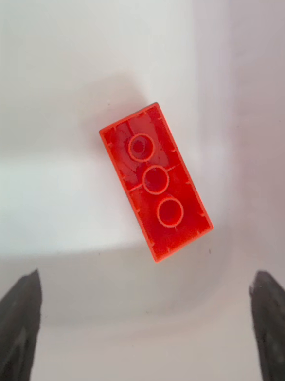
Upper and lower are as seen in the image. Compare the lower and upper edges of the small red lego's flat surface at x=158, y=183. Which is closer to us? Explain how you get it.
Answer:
Normal (right, down, forward): [0.04, 0.16, -0.99]
Result: The upper edge
